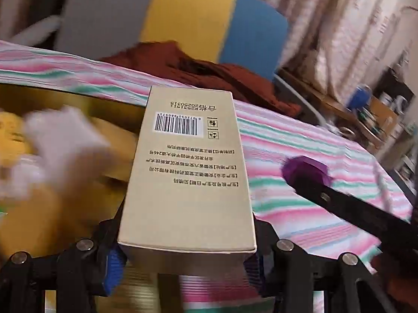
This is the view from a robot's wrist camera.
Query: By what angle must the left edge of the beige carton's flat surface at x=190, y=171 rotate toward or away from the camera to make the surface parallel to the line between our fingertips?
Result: turn it away from the camera by 2°
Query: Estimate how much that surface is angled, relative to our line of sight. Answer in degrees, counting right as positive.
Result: 5
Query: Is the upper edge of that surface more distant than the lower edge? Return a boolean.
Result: true
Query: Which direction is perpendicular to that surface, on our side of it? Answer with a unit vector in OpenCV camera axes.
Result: x=0.13, y=-0.64, z=-0.76
